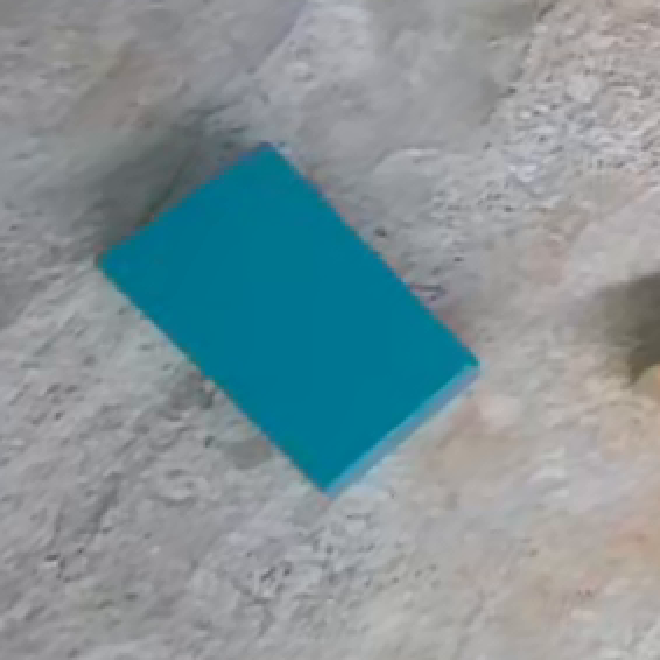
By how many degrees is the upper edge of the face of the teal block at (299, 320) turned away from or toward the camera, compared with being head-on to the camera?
6° away

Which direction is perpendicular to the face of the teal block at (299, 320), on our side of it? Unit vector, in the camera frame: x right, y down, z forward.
(-0.09, -0.10, -0.99)

